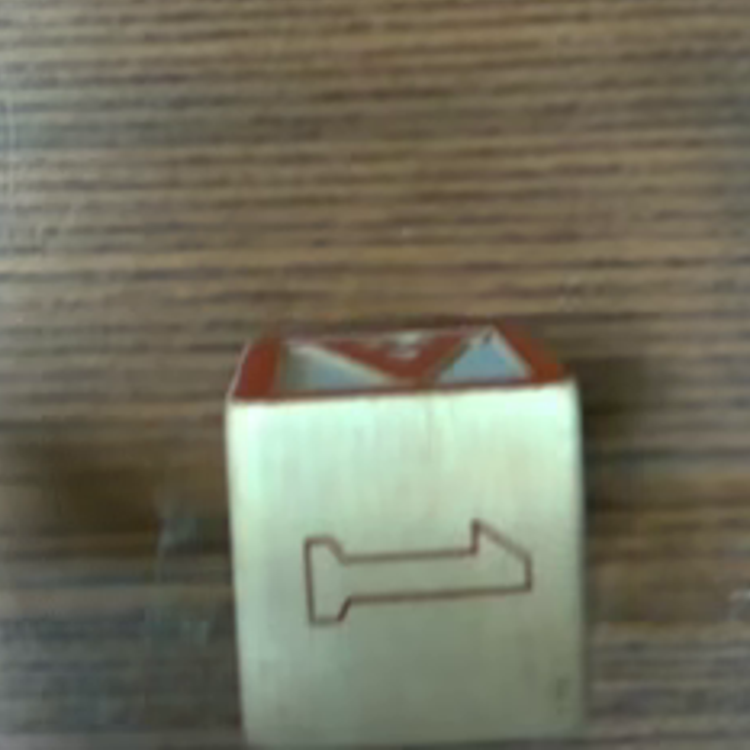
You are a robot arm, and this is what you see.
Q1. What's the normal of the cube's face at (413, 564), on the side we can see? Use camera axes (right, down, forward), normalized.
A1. (0.04, 0.22, -0.98)

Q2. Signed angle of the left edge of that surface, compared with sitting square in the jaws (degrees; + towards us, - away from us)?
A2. 1

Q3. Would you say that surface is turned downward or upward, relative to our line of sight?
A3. downward

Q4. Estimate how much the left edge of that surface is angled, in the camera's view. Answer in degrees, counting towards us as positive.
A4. 4

